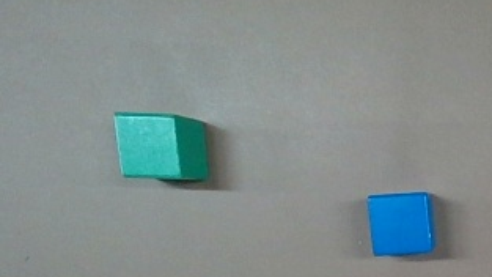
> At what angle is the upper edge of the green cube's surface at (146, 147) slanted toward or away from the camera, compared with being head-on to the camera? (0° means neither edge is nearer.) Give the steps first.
Normal (right, down, forward): x=-0.35, y=-0.07, z=-0.93
Result: 3 degrees away from the camera.
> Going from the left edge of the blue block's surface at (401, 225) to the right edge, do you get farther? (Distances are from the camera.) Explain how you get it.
Normal (right, down, forward): x=-0.38, y=-0.04, z=-0.92
Result: No.
